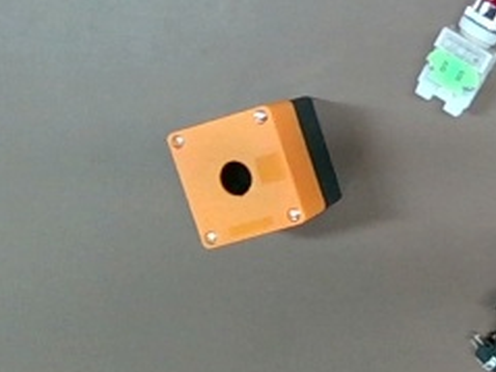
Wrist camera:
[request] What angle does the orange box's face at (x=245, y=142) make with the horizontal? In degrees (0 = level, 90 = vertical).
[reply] 2°.
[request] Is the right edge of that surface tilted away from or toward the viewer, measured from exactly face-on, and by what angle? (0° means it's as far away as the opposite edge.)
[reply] 28° toward.
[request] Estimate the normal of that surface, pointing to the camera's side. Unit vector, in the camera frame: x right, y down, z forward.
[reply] [-0.46, 0.19, -0.87]
